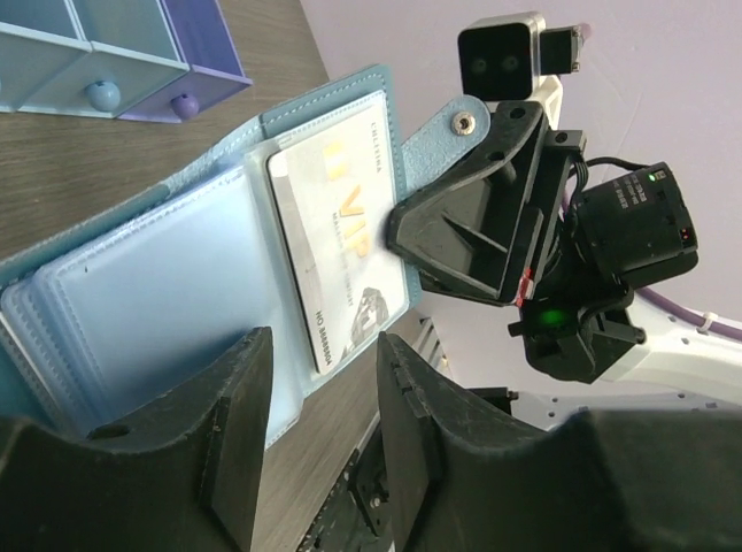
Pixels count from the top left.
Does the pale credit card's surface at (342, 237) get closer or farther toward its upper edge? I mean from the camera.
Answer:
Closer.
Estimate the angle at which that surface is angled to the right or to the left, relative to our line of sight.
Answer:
52 degrees right.
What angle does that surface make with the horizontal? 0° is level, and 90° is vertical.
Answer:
29 degrees.
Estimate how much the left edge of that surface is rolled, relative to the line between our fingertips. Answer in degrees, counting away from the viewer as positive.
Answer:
-50
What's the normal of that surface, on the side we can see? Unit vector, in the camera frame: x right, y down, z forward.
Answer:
[0.81, 0.20, -0.55]
